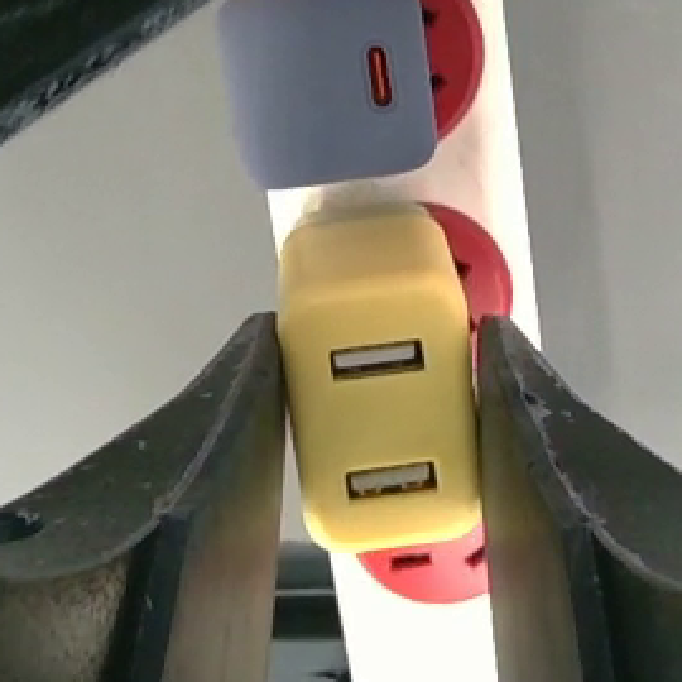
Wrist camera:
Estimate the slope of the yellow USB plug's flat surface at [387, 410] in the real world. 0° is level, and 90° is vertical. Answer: 20°
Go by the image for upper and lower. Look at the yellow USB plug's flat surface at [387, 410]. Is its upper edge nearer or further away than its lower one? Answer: nearer
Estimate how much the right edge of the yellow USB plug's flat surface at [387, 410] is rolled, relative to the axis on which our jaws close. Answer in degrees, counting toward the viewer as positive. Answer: -2
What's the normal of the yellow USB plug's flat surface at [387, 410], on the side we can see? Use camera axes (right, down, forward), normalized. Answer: (-0.02, 0.27, -0.96)
